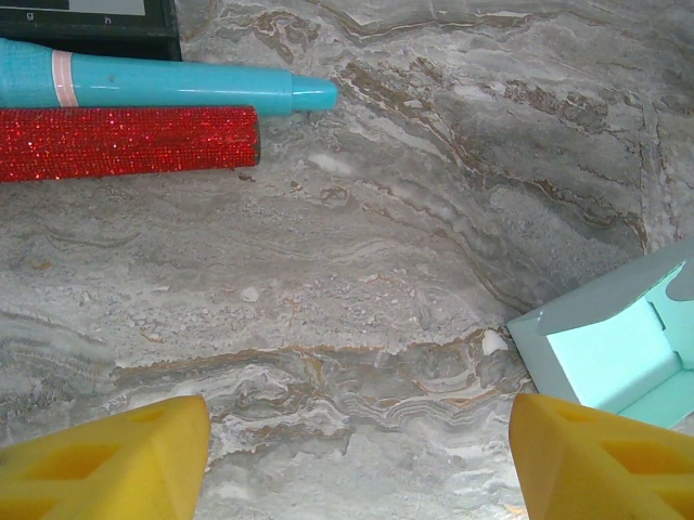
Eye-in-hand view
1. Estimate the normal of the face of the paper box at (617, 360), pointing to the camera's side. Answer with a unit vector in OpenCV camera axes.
(0.27, -0.27, -0.92)
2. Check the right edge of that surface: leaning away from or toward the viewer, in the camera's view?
Away.
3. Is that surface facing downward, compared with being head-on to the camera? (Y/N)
N
